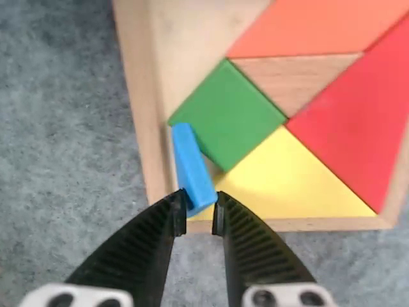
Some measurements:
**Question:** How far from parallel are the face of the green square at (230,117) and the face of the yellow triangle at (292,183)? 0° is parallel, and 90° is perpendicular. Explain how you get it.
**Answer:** Normal (right, down, forward): x=-0.07, y=0.46, z=-0.89
Other normal: x=-0.05, y=0.47, z=-0.88
Result: 1 degree

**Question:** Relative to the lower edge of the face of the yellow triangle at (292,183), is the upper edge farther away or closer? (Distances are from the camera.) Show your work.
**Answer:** Normal (right, down, forward): x=-0.05, y=0.47, z=-0.88
Result: closer

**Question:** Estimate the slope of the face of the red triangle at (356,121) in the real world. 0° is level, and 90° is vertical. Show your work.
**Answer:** Normal (right, down, forward): x=-0.02, y=0.46, z=-0.89
Up: x=-0.03, y=0.46, z=-0.89
Result: 0 degrees

